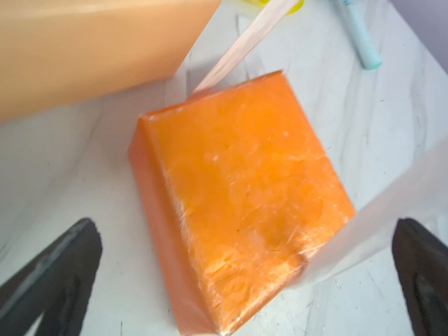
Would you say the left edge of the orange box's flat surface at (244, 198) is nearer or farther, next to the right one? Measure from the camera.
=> nearer
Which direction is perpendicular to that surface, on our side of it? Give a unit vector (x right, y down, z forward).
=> (0.35, -0.20, -0.92)
